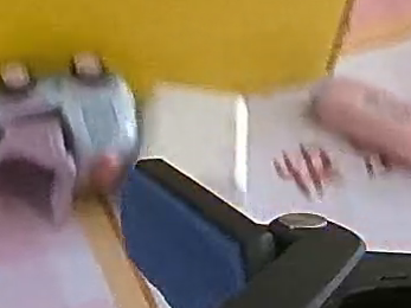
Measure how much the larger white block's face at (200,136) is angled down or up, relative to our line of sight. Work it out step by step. Normal (right, down, forward): (0.18, -0.70, -0.69)
Result: Up by 46°.
